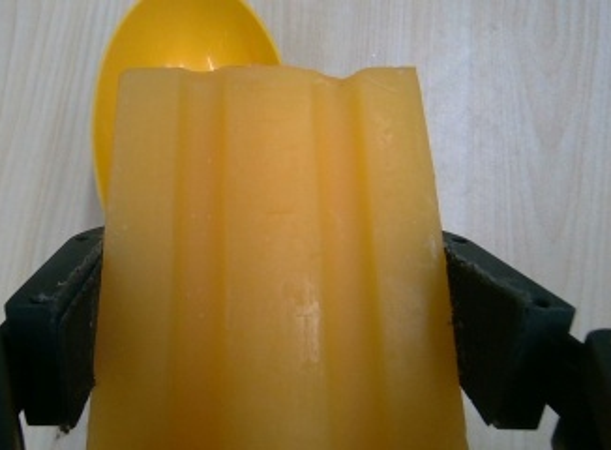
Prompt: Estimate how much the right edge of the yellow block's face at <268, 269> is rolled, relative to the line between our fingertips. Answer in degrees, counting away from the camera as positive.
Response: -1

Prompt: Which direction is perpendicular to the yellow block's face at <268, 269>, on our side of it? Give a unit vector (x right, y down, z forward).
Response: [0.16, -0.21, -0.96]

